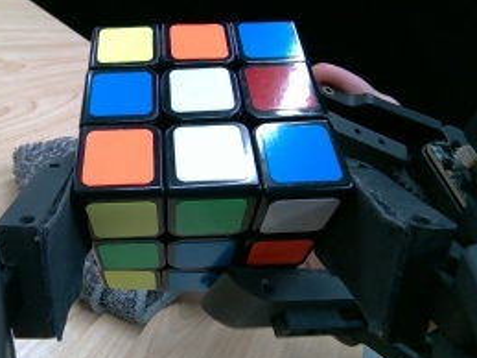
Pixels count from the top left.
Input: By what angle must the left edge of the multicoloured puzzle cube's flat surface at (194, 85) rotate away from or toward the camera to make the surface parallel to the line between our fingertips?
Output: turn it toward the camera by 2°
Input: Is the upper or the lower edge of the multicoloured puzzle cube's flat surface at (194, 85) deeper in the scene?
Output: the upper edge
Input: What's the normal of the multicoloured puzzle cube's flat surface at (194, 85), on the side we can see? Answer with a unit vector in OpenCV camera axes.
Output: (0.12, -0.53, -0.84)
